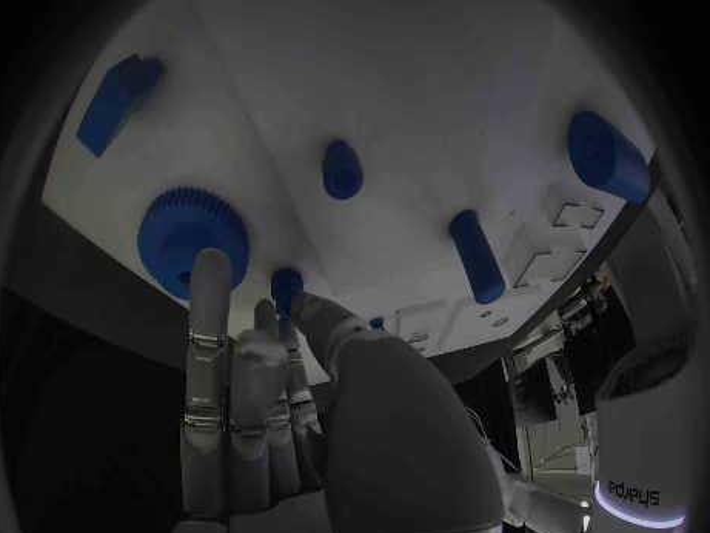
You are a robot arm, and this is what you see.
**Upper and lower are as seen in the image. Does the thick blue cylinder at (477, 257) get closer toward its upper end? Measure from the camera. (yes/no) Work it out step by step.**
Ends: upper (456, 215); lower (494, 300)
Axis, lower to upper (right, down, forward): (-0.24, -0.78, 0.58)
Result: no

